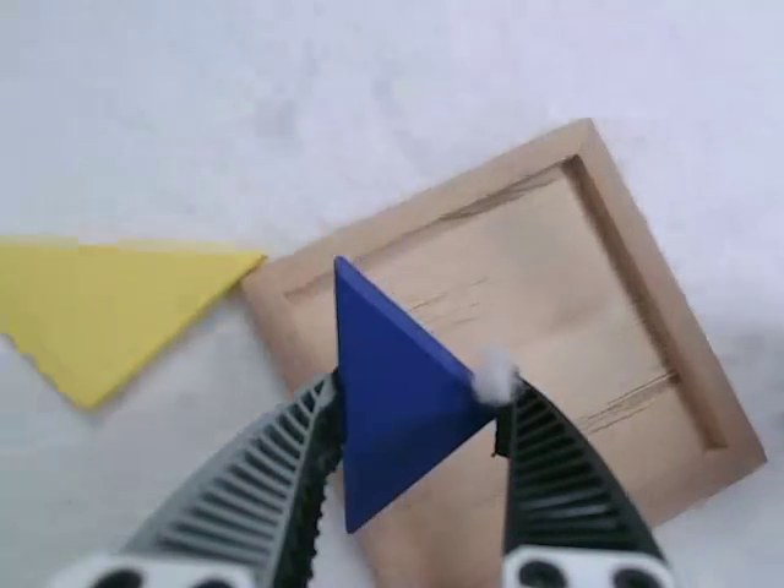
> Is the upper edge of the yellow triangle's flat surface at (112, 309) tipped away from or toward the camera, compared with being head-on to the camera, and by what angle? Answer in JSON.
{"direction": "away", "degrees": 6}
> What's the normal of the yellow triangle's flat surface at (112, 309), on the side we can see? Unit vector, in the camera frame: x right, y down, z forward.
x=0.04, y=-0.12, z=-0.99
